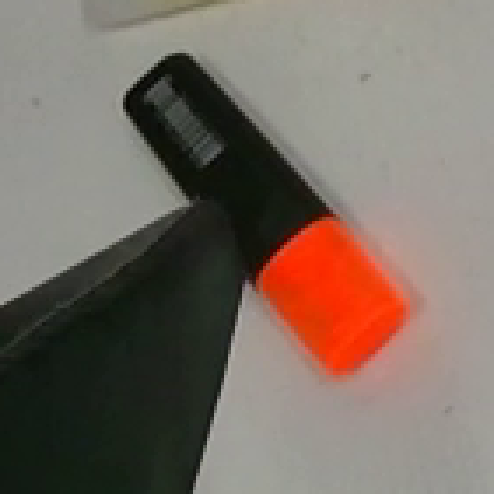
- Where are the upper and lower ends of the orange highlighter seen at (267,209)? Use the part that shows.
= (151,68) and (381,347)
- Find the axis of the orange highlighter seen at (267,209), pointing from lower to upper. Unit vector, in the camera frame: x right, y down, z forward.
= [-0.53, -0.68, 0.51]
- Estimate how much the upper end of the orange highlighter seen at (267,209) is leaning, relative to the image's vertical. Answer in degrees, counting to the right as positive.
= -39
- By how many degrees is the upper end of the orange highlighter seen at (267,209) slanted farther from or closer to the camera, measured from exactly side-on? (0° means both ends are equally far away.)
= 32° farther from the camera
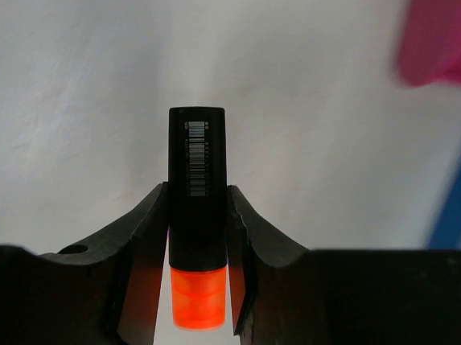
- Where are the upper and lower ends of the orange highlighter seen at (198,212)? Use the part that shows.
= (197,107) and (199,330)
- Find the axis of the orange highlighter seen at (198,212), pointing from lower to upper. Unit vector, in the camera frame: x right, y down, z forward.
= [0.00, -0.99, -0.11]
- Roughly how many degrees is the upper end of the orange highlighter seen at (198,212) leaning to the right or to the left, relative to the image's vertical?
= 0°
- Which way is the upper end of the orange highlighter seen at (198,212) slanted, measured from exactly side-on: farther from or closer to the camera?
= closer to the camera
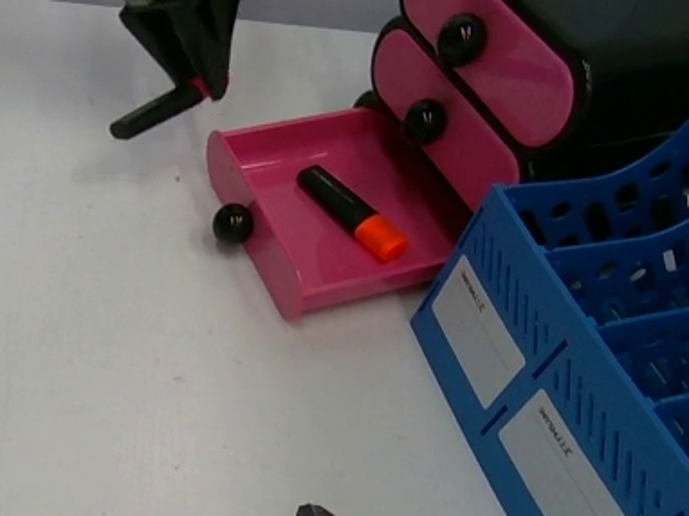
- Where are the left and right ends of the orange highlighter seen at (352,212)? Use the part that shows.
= (303,169) and (401,255)
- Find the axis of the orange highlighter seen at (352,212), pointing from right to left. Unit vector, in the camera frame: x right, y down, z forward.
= [-0.65, -0.61, 0.45]
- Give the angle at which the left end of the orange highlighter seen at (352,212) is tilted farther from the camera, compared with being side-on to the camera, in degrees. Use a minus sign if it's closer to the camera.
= 29
